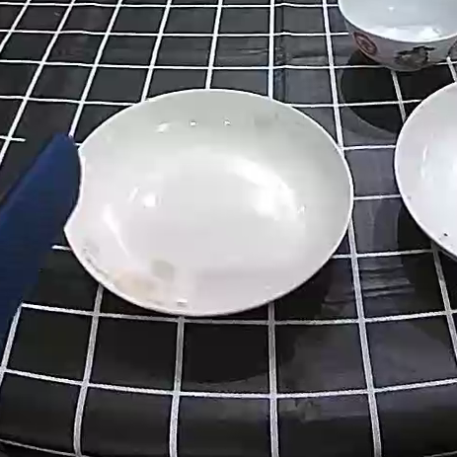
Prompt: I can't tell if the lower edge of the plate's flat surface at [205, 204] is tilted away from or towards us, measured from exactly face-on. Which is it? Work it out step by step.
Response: Normal (right, down, forward): (-0.02, -0.61, -0.80)
Result: towards

